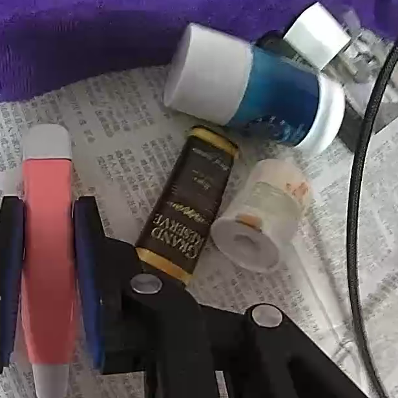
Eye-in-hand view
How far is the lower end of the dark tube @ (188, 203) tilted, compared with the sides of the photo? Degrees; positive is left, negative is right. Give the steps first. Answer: Ends: lower (159, 276); upper (213, 129)
Result: 20
